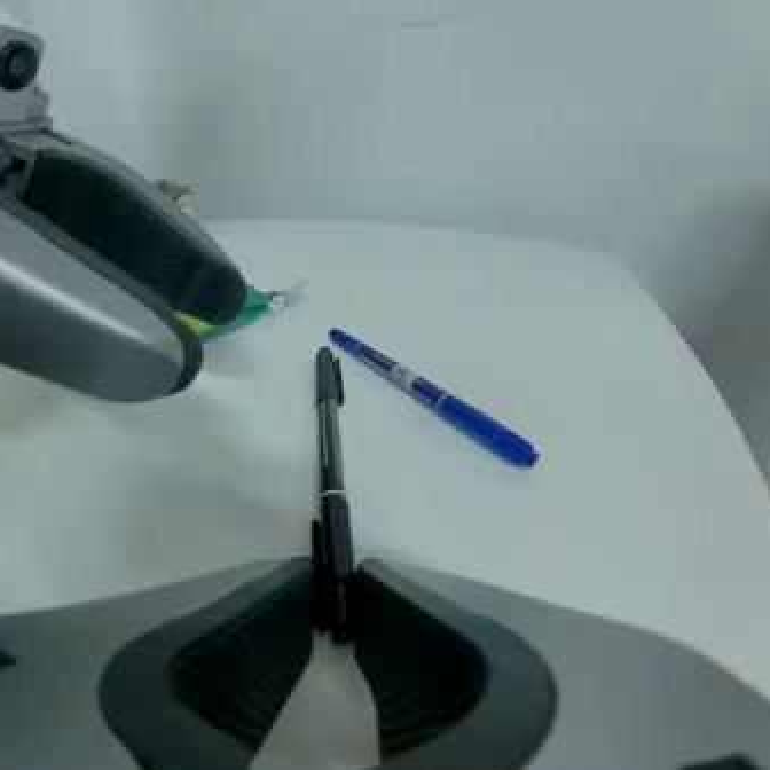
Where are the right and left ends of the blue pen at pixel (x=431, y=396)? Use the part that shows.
(x=535, y=465) and (x=330, y=332)
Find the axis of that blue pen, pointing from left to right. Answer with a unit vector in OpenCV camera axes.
x=0.69, y=0.47, z=-0.54
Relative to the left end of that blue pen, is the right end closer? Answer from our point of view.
Yes.
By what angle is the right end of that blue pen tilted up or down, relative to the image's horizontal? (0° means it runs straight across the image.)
33° down.
